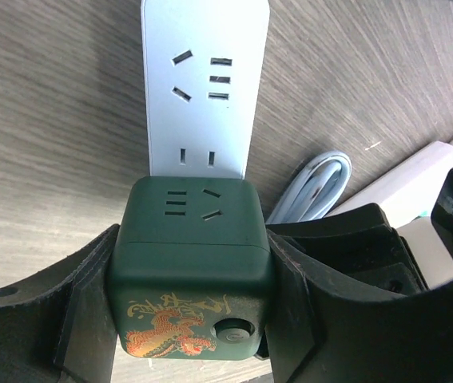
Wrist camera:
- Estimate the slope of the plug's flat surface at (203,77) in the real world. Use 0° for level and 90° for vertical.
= 30 degrees
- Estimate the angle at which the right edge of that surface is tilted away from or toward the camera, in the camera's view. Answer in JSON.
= {"direction": "away", "degrees": 1}
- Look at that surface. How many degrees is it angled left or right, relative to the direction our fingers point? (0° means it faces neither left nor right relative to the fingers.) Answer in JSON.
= {"direction": "none", "degrees": 0}
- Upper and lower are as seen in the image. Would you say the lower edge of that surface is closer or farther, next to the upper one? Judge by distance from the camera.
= farther
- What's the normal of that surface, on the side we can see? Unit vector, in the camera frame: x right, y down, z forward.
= (0.08, 0.57, -0.82)
